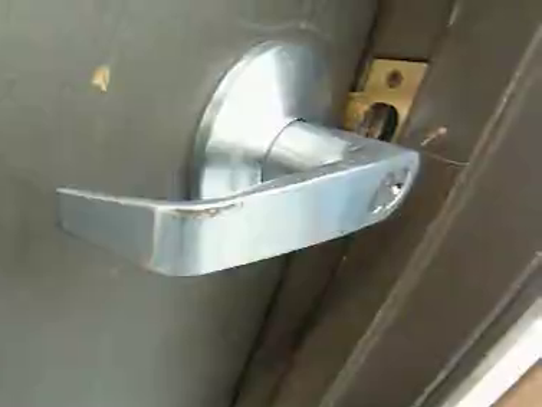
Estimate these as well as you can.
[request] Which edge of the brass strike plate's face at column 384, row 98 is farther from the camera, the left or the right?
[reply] left
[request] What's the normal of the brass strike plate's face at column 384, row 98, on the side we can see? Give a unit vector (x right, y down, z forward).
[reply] (-0.80, 0.03, -0.61)
